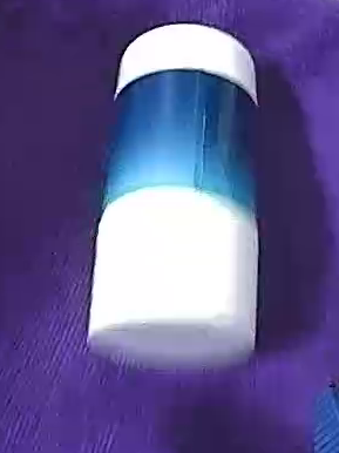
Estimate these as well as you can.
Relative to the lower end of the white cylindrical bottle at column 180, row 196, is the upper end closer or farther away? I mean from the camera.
Farther away
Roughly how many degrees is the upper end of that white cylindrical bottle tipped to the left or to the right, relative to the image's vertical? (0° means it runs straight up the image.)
To the right by 5°
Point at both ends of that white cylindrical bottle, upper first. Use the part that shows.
column 194, row 24 and column 164, row 367
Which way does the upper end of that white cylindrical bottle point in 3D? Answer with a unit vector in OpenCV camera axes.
(0.09, -0.90, 0.43)
